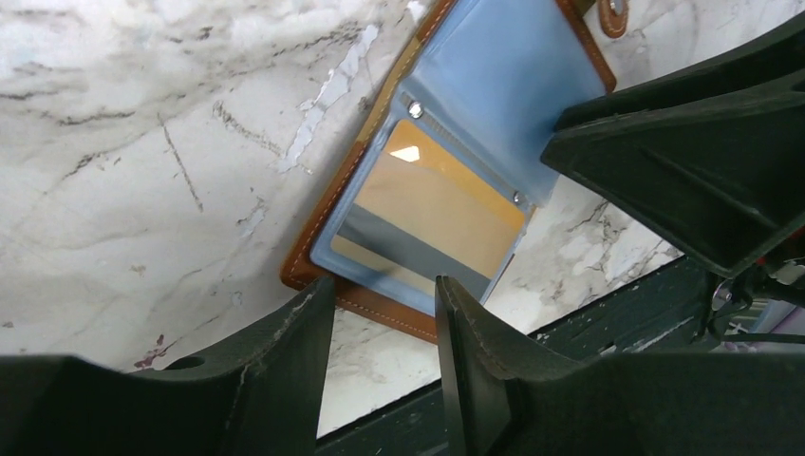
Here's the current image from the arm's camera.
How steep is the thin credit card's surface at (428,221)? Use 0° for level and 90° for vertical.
2°

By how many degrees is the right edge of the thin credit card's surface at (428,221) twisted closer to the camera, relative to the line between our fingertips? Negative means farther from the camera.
-30

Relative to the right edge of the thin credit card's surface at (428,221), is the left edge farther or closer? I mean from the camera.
closer

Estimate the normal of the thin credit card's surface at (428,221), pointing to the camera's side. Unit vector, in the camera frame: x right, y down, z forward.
(0.50, 0.30, -0.82)

